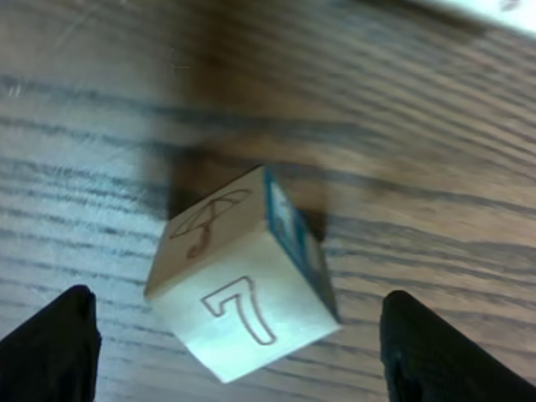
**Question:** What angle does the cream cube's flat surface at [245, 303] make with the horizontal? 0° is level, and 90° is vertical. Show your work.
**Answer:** Normal (right, down, forward): [0.03, 0.43, -0.90]
Up: [0.03, 0.48, -0.88]
Result: 3°

